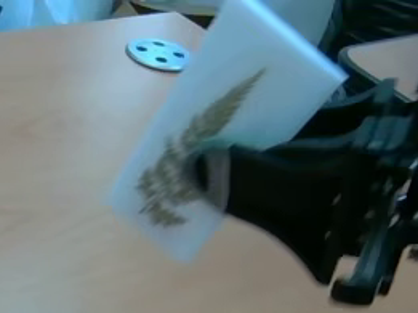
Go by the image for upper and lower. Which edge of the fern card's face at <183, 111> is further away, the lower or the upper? lower
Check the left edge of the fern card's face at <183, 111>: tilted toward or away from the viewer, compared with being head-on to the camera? away
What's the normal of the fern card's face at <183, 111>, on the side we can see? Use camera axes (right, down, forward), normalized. [-0.17, 0.35, -0.92]
